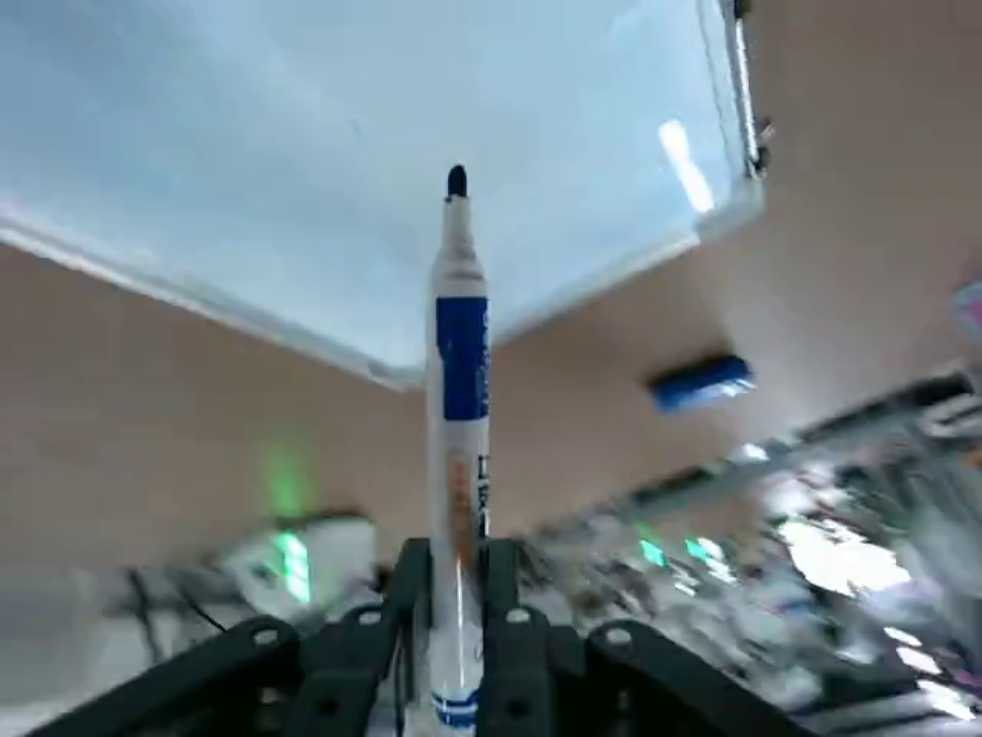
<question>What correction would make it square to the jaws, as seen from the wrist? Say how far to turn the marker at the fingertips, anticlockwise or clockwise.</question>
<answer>Turn it 1 degree anticlockwise</answer>
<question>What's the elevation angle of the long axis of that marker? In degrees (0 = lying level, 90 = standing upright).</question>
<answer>57 degrees</answer>
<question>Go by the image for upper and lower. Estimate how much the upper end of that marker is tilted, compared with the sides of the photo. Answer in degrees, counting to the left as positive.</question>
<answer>-1</answer>
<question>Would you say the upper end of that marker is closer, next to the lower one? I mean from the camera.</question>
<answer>Yes</answer>
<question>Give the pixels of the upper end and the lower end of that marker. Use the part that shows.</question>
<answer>(459, 166) and (454, 733)</answer>
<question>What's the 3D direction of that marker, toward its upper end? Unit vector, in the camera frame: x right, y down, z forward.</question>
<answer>x=0.02, y=-1.00, z=-0.10</answer>
